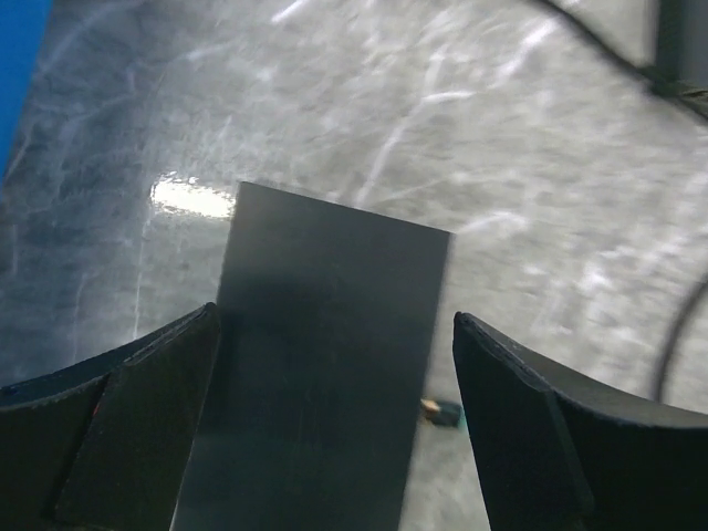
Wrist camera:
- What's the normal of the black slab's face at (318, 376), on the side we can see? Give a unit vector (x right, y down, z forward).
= x=0.32, y=-0.01, z=-0.95
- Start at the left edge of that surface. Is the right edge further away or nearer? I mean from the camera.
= further away
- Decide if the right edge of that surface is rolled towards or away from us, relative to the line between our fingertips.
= away
